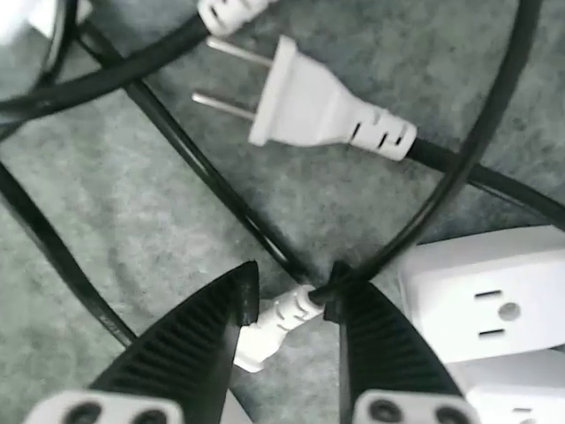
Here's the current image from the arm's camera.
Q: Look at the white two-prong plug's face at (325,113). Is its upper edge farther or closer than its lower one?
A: closer
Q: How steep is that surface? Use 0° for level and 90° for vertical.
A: 5°
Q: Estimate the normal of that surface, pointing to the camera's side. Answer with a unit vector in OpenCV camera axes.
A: [0.04, 0.45, -0.89]
